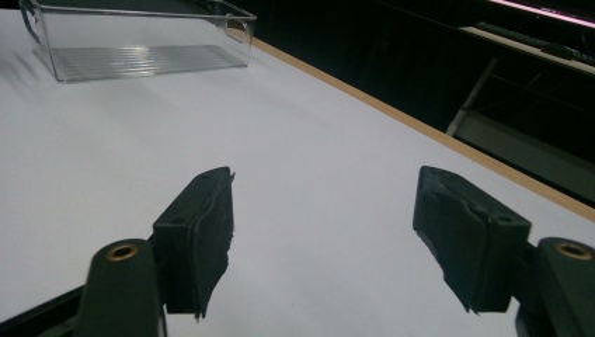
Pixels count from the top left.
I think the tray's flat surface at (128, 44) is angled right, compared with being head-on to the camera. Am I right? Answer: yes
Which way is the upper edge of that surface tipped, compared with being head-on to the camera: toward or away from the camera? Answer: toward
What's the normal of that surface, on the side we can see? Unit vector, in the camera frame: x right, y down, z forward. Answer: (0.64, 0.68, -0.35)
